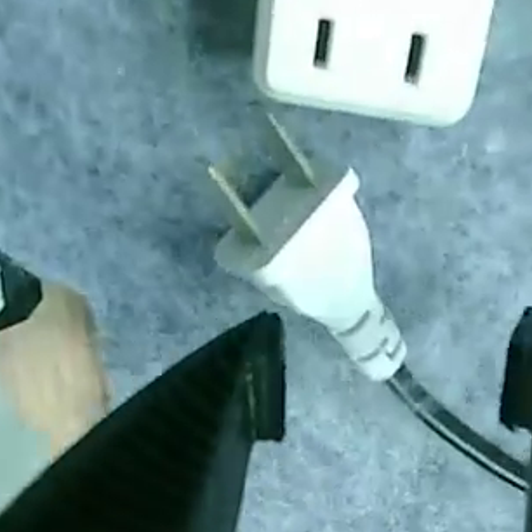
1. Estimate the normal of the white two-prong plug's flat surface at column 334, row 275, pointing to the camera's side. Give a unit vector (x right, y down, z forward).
[0.48, 0.38, -0.79]
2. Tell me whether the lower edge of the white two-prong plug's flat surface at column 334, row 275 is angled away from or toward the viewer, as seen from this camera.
away from the viewer
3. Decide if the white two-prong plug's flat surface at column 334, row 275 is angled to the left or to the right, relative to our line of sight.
to the right
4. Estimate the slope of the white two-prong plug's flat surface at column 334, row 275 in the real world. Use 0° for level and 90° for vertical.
37°
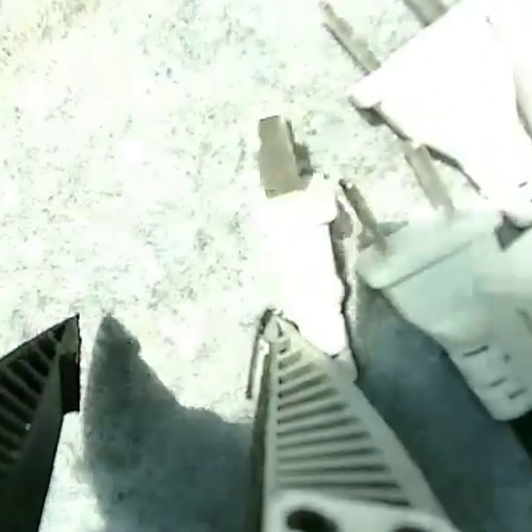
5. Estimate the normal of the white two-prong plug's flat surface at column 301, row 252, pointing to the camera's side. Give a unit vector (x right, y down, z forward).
[-0.04, 0.23, -0.97]
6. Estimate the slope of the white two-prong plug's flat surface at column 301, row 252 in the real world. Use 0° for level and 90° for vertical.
4°
